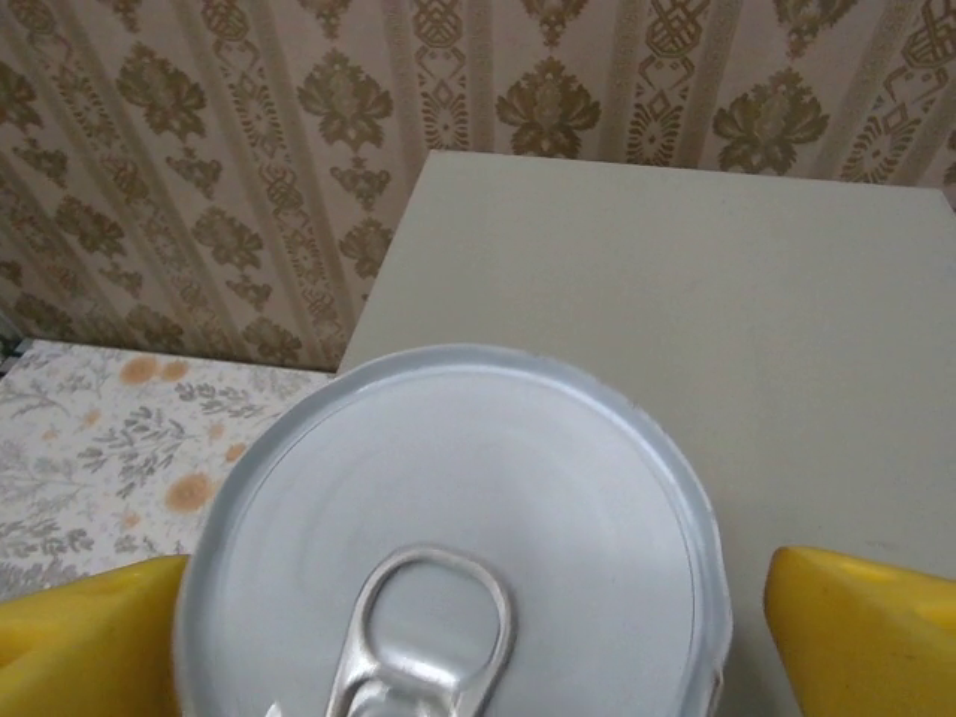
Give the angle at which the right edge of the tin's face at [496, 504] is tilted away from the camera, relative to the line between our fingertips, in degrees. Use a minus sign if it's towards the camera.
-1
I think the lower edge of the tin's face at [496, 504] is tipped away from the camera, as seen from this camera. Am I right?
No
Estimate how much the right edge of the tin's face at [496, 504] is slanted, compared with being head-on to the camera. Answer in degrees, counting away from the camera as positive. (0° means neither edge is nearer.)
-1
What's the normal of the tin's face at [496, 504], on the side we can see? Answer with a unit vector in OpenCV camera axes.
[-0.04, -0.63, -0.77]
